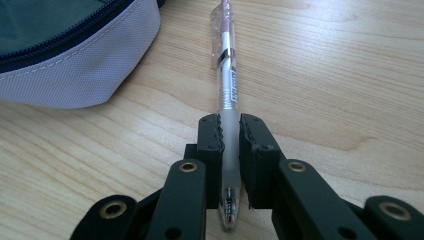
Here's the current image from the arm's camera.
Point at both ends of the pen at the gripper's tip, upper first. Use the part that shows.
(221, 0) and (234, 227)
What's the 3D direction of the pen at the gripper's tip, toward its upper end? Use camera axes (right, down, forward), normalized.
[-0.02, -0.91, 0.41]
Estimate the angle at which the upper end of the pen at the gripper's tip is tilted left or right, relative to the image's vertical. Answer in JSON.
{"direction": "left", "degrees": 3}
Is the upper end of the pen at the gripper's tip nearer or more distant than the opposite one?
More distant
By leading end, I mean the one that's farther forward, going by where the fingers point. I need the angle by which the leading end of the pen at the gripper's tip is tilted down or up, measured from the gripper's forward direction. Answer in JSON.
{"direction": "up", "degrees": 48}
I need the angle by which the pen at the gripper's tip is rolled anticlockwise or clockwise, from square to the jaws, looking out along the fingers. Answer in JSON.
{"direction": "anticlockwise", "degrees": 2}
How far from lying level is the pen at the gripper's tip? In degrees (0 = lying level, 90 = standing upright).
3°
